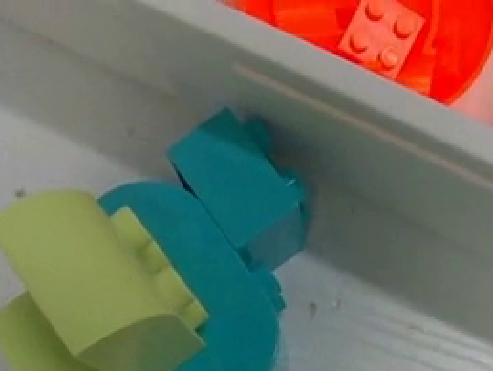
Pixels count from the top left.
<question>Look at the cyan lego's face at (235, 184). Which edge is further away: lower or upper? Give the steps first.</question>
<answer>Normal (right, down, forward): x=-0.10, y=-0.41, z=-0.91
Result: Upper</answer>
